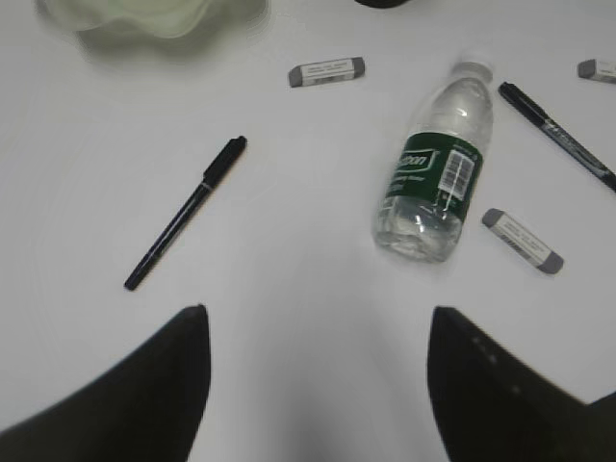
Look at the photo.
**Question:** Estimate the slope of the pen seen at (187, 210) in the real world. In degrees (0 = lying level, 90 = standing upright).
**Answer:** 1 degree.

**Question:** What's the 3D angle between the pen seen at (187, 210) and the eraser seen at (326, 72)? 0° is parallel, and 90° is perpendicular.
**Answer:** 45 degrees.

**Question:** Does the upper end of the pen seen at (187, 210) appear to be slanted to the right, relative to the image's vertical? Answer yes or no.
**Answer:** Yes.

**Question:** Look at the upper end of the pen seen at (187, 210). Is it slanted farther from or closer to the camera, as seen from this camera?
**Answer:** Farther.

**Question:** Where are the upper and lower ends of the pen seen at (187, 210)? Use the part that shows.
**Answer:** (243, 136) and (127, 289)

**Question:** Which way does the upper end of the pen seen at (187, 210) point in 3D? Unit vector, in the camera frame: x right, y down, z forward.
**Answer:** (0.53, -0.81, 0.24)

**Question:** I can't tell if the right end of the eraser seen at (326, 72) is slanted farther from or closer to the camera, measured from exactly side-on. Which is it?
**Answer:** Farther.

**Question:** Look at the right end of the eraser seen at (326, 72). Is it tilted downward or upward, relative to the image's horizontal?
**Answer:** Up.

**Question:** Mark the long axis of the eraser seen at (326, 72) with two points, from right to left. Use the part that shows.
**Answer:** (364, 66) and (288, 78)

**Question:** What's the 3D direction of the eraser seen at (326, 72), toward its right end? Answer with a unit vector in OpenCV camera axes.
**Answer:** (0.97, -0.20, 0.12)

